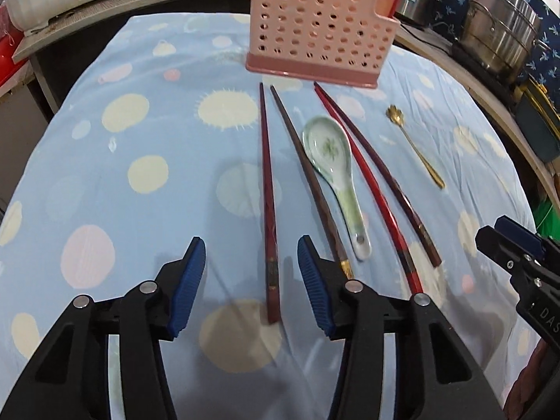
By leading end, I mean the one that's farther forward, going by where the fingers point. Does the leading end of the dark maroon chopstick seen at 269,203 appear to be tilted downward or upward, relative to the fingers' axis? Upward
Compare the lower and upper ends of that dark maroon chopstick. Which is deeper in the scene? The upper end
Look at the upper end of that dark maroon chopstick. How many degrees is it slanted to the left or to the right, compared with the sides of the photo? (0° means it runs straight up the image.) 3 deg to the left
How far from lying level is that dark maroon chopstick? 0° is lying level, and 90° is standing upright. 2 deg
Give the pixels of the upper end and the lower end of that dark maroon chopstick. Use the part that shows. 261,82 and 273,323
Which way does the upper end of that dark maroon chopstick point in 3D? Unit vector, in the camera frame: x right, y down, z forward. (-0.07, -0.87, 0.49)
